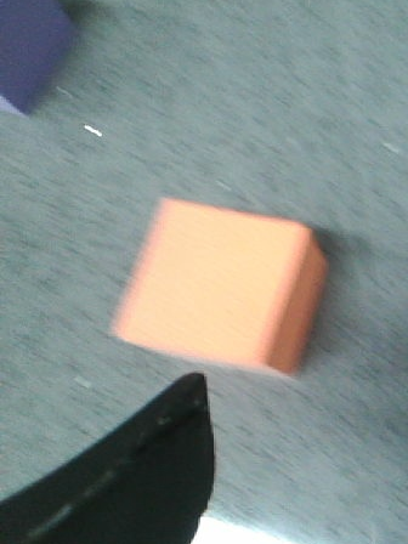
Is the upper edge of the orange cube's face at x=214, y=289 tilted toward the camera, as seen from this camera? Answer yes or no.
No.
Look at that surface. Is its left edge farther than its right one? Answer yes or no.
Yes.
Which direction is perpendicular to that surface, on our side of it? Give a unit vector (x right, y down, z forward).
[-0.29, -0.29, -0.91]
